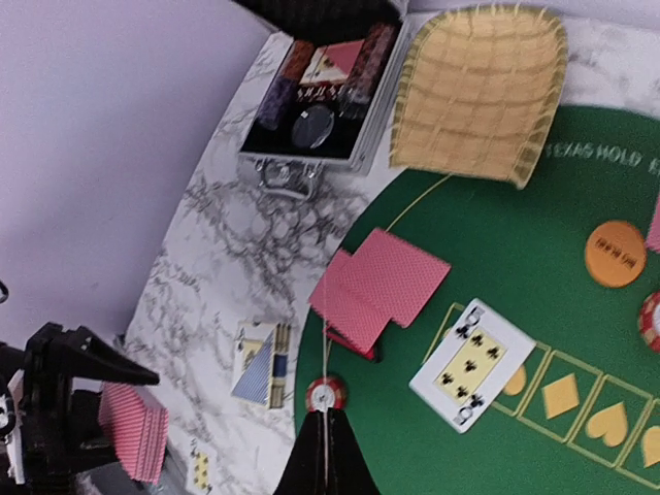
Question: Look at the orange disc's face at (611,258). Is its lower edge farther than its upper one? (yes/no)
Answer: no

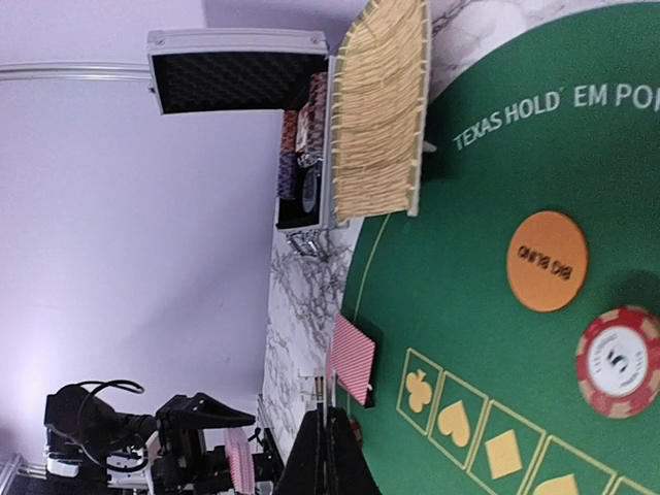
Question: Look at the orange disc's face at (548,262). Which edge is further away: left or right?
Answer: the left edge

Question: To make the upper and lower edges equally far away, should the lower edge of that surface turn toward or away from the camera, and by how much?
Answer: turn it away from the camera by 1 degree

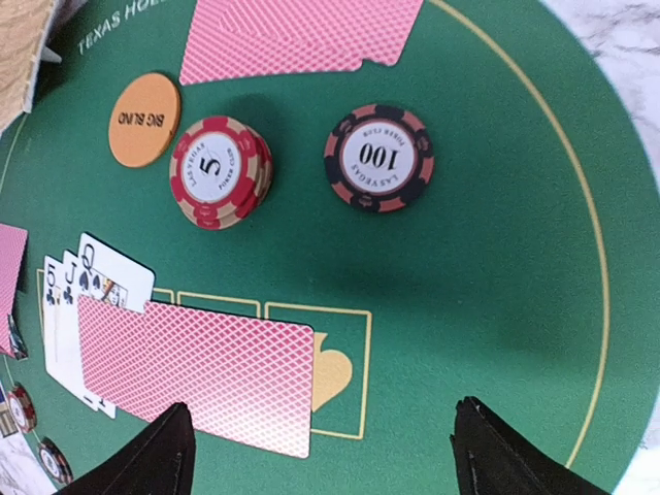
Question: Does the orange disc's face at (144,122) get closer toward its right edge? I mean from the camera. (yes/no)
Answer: yes

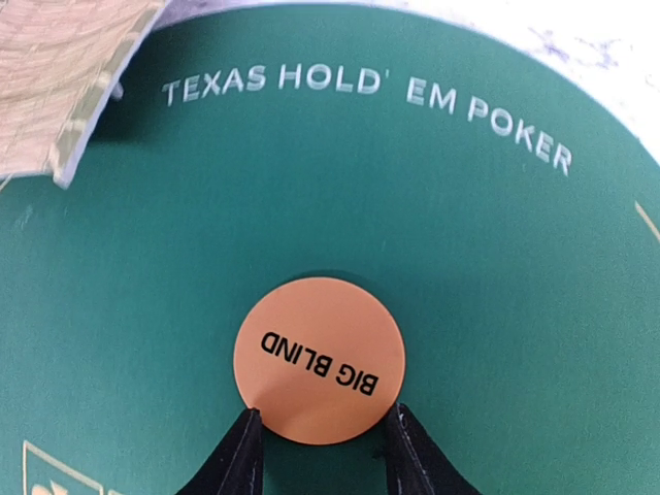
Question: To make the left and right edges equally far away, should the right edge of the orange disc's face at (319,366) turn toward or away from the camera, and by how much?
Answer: turn it away from the camera by 4 degrees

